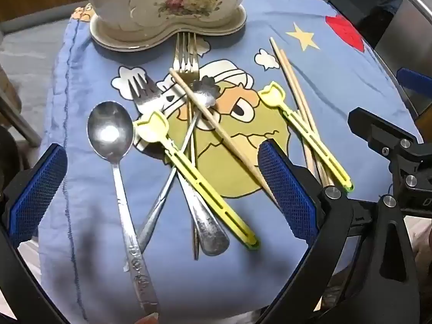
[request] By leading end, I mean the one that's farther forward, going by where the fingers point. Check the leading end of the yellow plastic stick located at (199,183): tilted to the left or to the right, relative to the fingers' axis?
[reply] to the left
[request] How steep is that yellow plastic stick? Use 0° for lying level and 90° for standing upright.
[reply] 5 deg
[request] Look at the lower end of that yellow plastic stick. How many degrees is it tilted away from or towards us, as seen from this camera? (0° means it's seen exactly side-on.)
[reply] towards us by 1 deg
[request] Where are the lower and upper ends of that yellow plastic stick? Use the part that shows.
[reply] (257,248) and (143,114)
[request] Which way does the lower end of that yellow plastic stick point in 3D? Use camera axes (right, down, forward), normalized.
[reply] [0.66, 0.75, -0.04]
